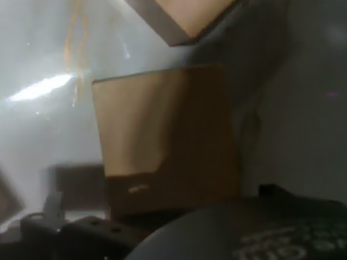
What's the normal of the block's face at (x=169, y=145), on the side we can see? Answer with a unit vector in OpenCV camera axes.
[0.15, 0.16, -0.98]
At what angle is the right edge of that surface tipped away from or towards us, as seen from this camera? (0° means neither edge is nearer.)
away by 8 degrees
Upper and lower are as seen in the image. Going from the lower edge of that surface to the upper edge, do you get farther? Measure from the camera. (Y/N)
N
